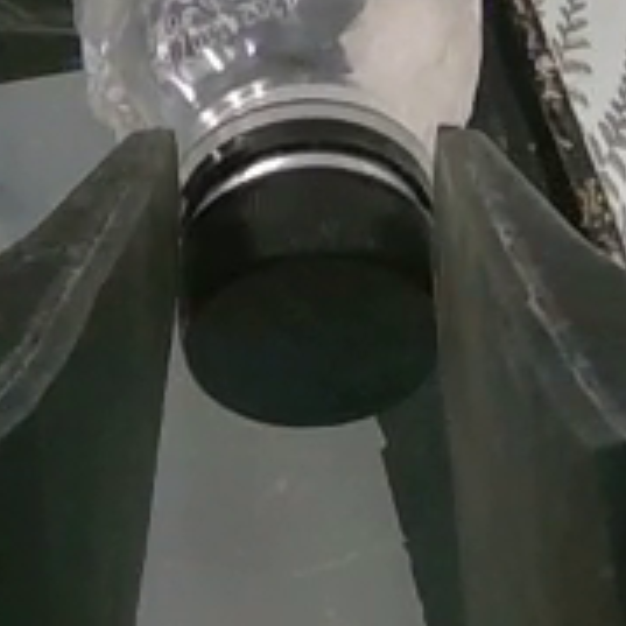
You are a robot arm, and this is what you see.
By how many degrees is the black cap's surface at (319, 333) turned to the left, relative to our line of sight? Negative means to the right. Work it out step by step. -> Normal (right, down, forward): x=-0.01, y=0.72, z=-0.70
Result: 0
